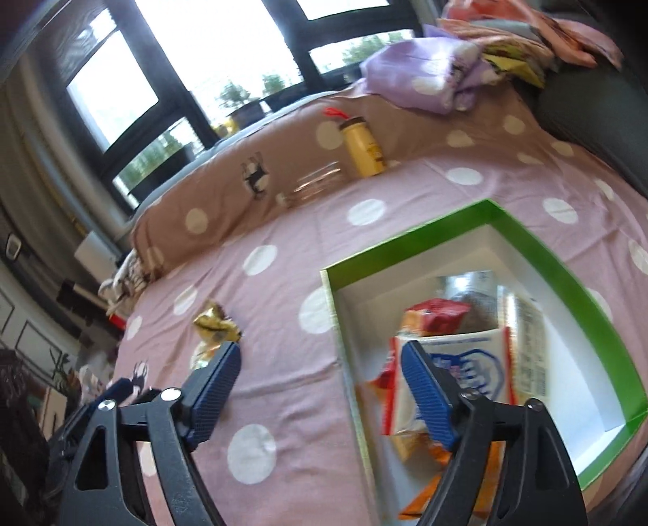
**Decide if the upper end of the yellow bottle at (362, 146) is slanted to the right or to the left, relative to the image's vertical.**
Left.

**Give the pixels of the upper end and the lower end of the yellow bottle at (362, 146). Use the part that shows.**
(348, 118) and (376, 174)

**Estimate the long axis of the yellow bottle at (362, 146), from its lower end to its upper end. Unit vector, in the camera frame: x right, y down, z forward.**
(-0.39, -0.91, -0.13)

